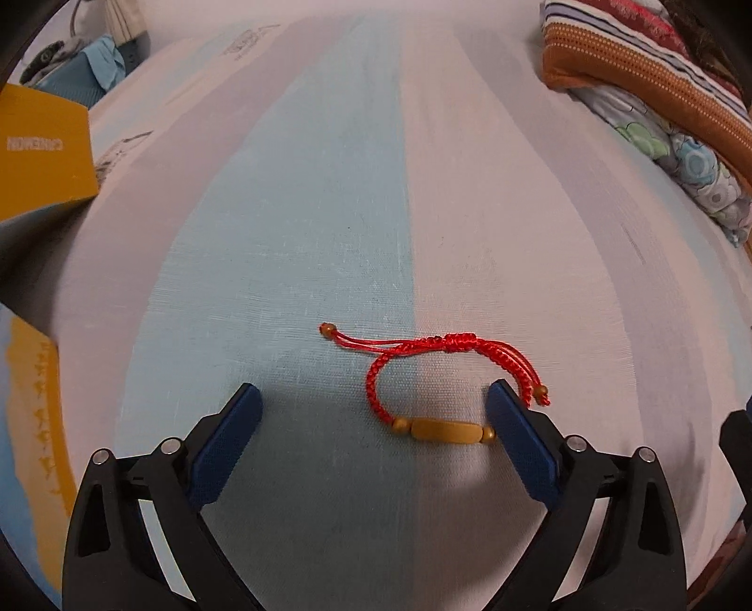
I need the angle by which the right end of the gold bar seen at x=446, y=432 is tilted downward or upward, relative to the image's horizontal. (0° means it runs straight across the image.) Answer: Downward by 5°
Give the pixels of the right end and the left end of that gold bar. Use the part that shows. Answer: x=482, y=434 and x=410, y=428
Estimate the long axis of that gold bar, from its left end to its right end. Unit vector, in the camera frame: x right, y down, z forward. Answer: x=0.99, y=0.15, z=-0.07
